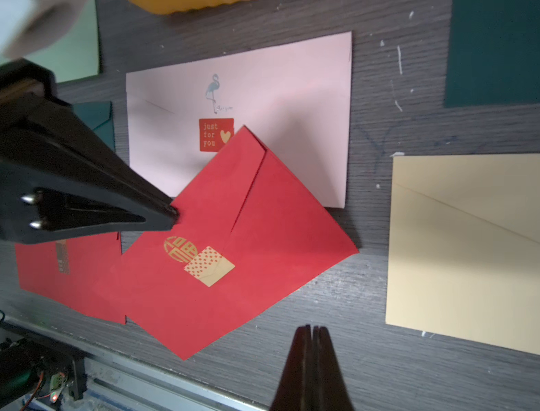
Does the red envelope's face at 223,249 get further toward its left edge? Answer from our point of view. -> Yes.
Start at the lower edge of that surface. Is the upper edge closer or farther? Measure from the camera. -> Closer.
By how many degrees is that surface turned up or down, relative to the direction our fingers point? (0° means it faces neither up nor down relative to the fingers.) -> 0 deg.
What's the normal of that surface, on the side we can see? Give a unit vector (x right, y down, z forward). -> [-0.22, 0.45, -0.87]
